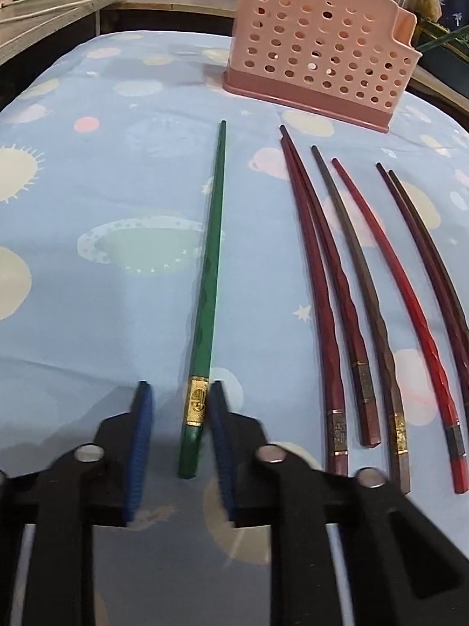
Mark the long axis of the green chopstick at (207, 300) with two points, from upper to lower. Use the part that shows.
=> (222, 120) and (186, 479)
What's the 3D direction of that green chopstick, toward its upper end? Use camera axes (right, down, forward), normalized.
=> (0.05, -0.87, 0.48)
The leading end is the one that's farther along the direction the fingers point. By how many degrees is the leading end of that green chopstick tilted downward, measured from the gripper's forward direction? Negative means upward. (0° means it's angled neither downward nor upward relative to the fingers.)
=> -45
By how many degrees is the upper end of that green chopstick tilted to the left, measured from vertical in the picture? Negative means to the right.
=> -6
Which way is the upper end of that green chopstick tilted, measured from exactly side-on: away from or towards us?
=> away from us
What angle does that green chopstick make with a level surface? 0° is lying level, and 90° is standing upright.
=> 0 degrees
